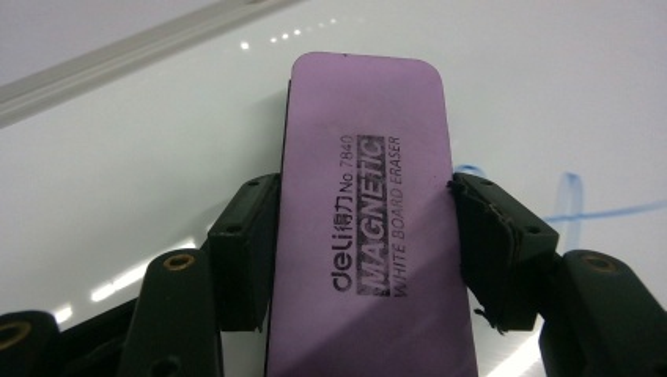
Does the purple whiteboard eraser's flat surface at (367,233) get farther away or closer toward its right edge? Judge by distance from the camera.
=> farther away
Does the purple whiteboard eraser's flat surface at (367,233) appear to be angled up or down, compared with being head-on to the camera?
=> up
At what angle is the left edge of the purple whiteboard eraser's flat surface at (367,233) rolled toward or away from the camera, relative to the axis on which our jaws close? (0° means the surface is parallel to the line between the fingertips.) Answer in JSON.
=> {"direction": "toward", "degrees": 5}
